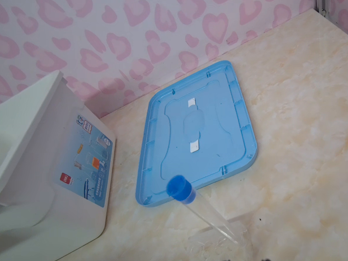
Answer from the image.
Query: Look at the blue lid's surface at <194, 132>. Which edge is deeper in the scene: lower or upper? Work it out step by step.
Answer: Normal (right, down, forward): (-0.56, -0.62, -0.55)
Result: Upper.
